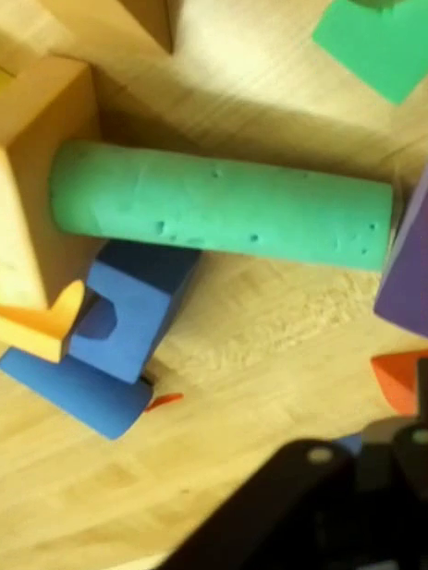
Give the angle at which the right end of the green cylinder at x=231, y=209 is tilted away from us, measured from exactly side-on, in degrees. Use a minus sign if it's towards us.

-12

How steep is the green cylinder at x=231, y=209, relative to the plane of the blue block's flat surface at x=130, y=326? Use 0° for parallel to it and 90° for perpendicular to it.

7°

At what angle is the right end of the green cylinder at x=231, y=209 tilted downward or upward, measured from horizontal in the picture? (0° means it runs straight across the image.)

downward by 8°

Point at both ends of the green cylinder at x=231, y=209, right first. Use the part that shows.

x=390, y=231 and x=49, y=184

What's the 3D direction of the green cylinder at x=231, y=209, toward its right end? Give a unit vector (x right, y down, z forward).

[0.97, 0.12, -0.21]

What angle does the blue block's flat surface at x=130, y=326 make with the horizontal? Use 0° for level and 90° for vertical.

1°

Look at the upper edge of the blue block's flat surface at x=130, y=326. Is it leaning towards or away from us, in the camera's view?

towards us

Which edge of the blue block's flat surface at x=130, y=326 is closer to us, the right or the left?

the right edge

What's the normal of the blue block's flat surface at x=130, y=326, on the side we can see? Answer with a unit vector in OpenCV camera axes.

[-0.35, 0.61, -0.71]

